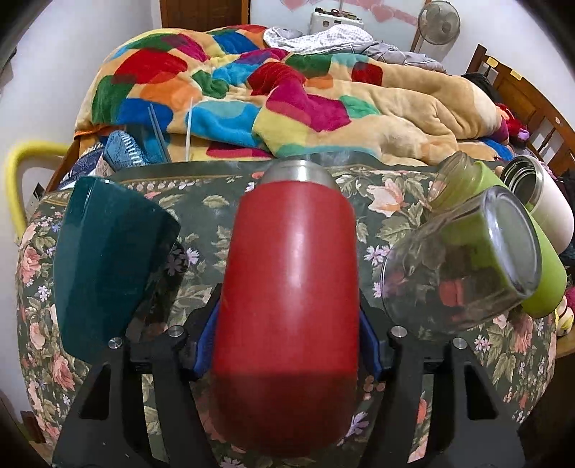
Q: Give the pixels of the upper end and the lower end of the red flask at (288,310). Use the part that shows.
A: (301,160) and (273,455)
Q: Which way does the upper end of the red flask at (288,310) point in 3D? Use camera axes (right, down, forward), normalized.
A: [0.09, -0.87, 0.49]
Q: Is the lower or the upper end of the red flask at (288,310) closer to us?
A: the lower end
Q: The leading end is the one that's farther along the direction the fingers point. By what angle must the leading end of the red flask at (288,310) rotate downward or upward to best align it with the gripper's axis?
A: turn it 45 degrees downward
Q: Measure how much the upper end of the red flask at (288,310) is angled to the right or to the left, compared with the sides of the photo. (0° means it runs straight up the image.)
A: 5 degrees to the right
